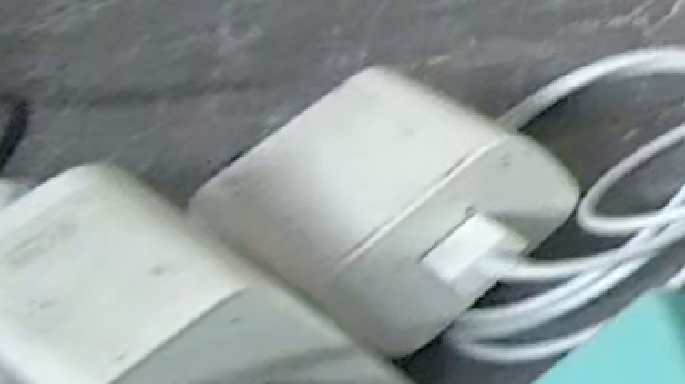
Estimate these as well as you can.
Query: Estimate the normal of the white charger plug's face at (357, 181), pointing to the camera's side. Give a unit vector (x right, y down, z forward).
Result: x=-0.62, y=-0.61, z=-0.50
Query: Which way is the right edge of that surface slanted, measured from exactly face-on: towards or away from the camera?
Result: Towards.
